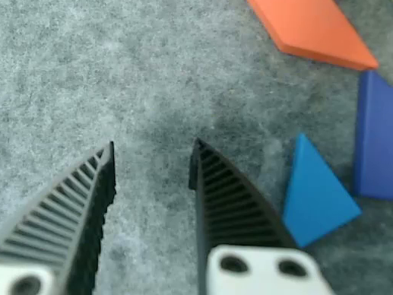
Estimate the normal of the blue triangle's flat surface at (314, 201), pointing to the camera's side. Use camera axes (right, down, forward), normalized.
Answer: (-0.11, -0.05, -0.99)
